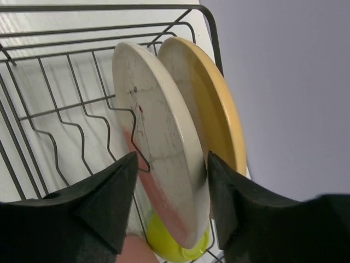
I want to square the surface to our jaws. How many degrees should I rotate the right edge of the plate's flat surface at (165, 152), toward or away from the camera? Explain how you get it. Normal (right, down, forward): x=-0.89, y=0.27, z=-0.36
Line between the fingertips: x=1.00, y=0.00, z=-0.03
Result: turn it 62° away from the camera
